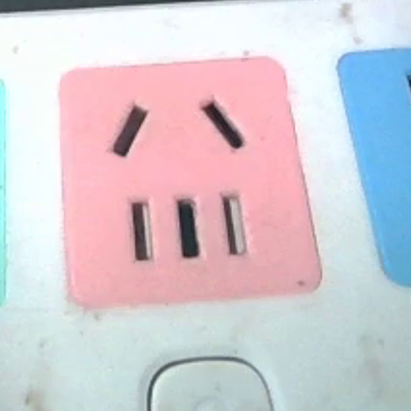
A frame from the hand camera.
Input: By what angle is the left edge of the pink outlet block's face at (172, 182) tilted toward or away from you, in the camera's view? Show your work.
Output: Normal (right, down, forward): (0.11, -0.23, -0.97)
Result: 4 deg toward me
